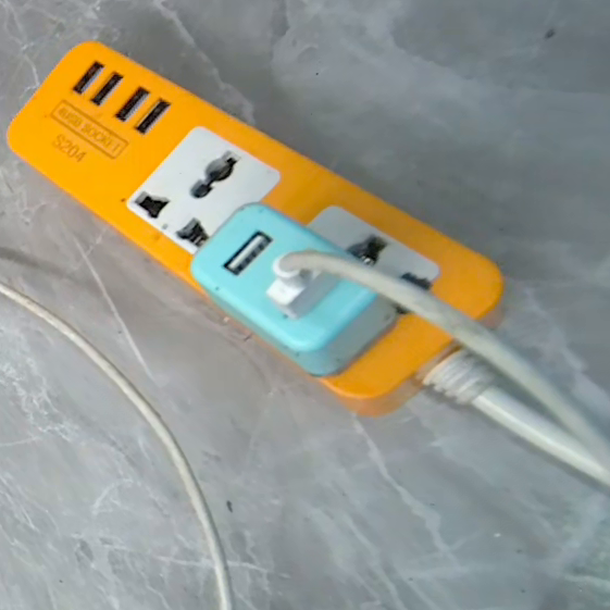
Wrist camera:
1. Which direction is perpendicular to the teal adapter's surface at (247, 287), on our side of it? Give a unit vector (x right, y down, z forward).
[-0.15, -0.23, -0.96]
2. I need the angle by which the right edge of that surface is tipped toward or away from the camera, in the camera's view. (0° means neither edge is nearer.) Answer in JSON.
{"direction": "toward", "degrees": 12}
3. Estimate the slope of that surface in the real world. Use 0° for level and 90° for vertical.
3°
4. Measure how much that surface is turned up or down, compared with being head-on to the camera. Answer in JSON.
{"direction": "up", "degrees": 14}
